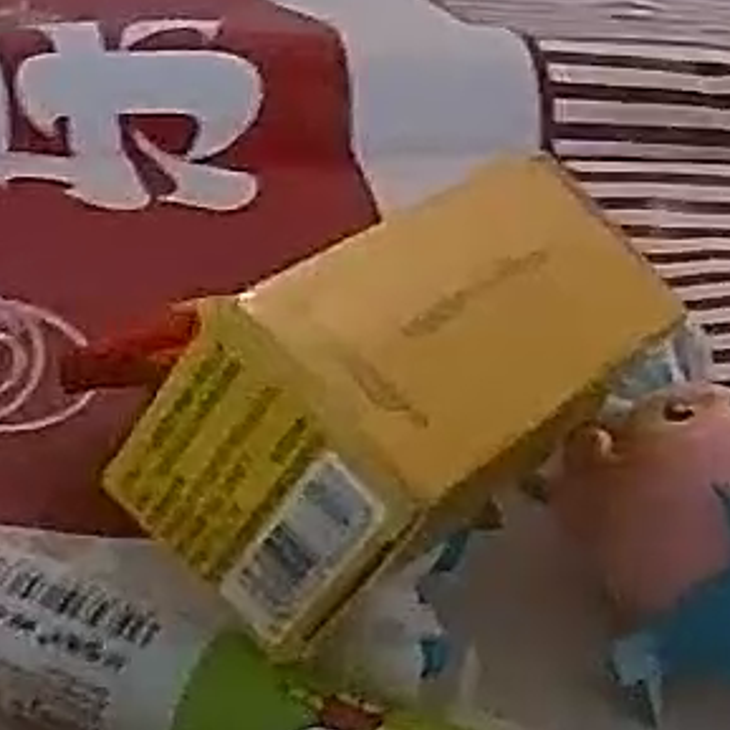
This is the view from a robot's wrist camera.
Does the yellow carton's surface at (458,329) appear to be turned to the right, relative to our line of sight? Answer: yes
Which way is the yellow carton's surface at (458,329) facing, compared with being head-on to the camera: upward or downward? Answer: upward
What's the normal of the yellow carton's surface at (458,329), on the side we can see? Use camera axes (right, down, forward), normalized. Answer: [0.52, -0.62, -0.59]
